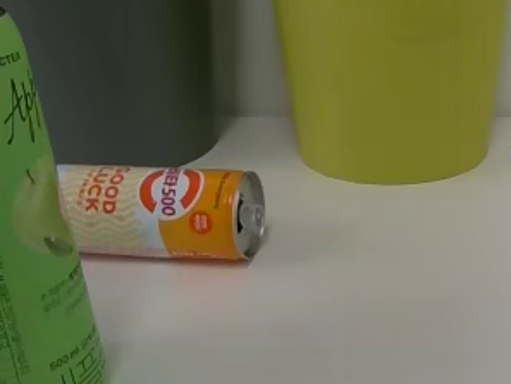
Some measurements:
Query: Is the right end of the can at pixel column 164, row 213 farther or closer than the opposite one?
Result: Closer.
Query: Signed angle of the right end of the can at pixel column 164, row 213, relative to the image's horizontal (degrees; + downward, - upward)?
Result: 4
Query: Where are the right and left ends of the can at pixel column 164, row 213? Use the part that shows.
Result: column 264, row 221 and column 54, row 205
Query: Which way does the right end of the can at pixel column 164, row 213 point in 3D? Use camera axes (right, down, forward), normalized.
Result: (0.95, 0.07, -0.29)
